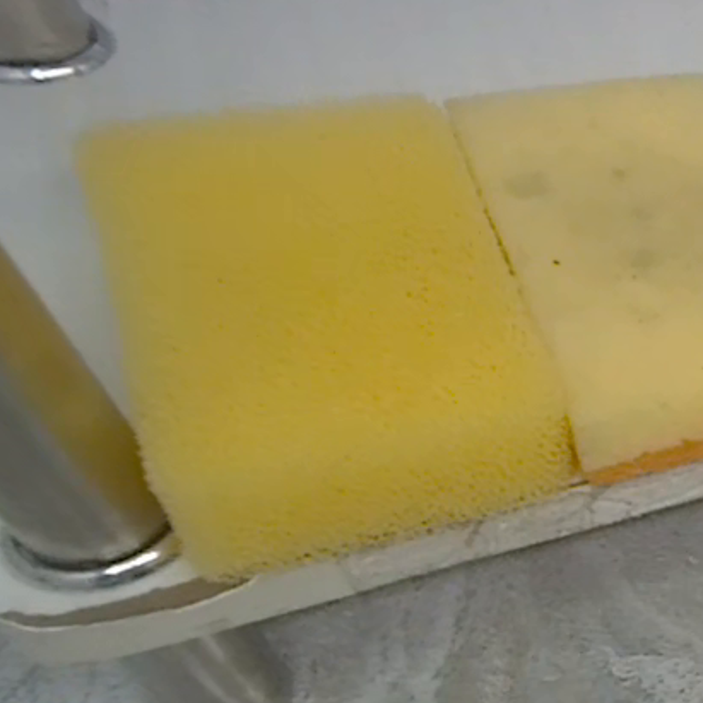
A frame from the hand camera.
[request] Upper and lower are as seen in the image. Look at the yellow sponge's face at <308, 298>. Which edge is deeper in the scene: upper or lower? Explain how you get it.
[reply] Normal (right, down, forward): [-0.19, -0.71, -0.68]
Result: The upper edge.
